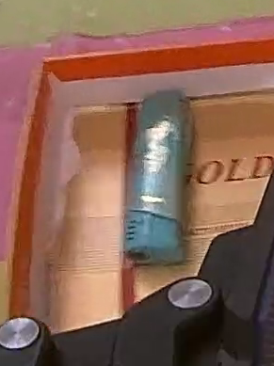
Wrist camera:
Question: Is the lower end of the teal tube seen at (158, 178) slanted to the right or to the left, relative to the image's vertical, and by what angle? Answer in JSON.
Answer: {"direction": "left", "degrees": 4}

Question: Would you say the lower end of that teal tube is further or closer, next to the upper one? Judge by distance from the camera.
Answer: closer

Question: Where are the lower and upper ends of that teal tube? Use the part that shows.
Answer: (153, 266) and (165, 89)

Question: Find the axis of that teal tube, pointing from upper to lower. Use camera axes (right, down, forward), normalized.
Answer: (-0.09, 0.78, -0.61)

